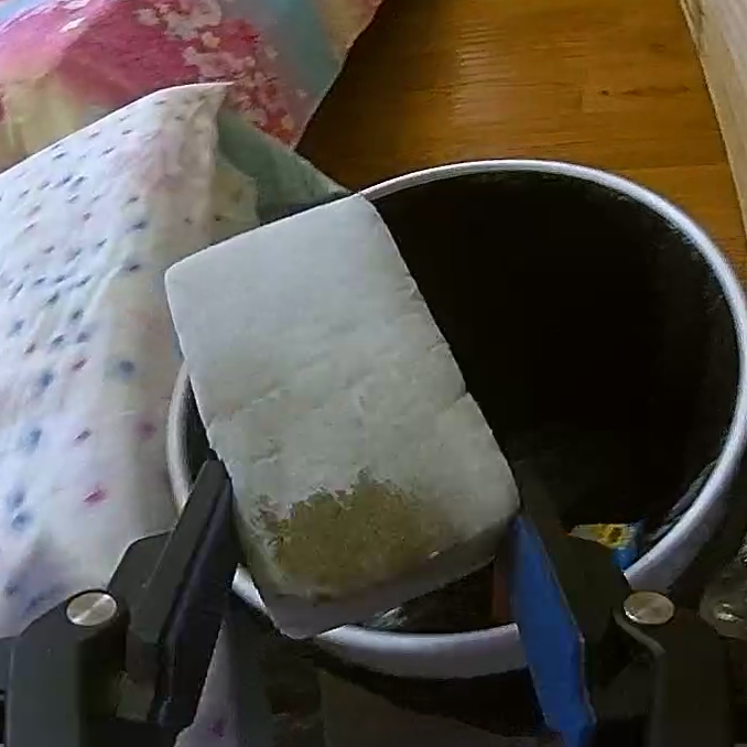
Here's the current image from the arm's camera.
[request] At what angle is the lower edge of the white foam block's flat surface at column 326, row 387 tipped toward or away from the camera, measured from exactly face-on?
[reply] 29° toward.
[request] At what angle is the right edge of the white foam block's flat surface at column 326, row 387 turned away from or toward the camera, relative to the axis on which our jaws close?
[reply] 9° toward.
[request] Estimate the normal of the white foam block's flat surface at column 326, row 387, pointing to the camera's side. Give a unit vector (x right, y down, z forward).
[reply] (-0.14, -0.50, -0.86)
